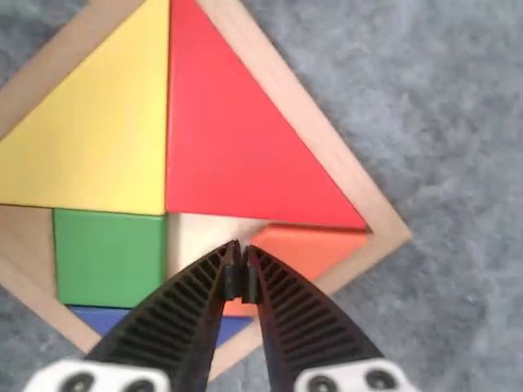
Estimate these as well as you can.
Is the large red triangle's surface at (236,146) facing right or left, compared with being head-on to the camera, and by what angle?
0 degrees.
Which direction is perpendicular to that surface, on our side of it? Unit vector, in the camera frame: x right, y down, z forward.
[0.06, 0.26, -0.96]
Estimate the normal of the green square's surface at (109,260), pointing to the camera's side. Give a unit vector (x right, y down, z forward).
[0.03, 0.27, -0.96]
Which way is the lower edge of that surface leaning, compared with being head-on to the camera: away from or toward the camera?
Away.
